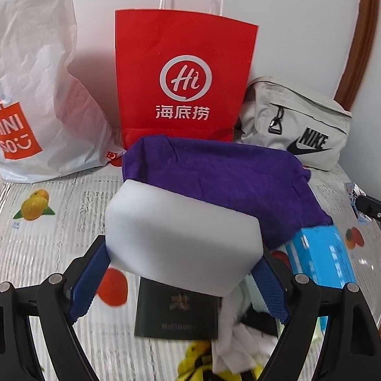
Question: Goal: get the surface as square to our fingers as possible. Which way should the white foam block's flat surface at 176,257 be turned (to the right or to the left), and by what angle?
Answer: turn it to the right by 9°

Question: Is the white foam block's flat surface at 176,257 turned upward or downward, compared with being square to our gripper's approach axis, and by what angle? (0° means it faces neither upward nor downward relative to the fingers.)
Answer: downward by 11°

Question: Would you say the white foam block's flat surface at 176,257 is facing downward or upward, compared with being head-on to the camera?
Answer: downward

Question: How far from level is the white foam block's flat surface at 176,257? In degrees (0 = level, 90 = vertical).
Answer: 68°

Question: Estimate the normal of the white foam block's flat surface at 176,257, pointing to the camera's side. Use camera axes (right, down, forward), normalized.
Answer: x=-0.10, y=0.46, z=-0.89

